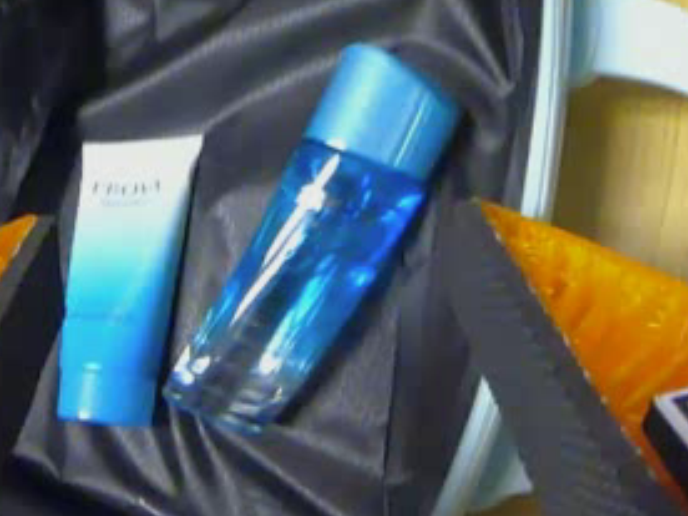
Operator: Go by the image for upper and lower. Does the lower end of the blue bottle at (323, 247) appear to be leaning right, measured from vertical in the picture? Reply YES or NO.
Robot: NO
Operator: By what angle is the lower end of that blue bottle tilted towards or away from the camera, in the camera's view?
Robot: Away by 14°
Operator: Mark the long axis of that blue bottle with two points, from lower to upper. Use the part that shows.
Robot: (211, 422) and (422, 65)
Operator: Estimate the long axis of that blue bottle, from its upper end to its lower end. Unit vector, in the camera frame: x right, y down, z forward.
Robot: (-0.43, 0.87, 0.23)
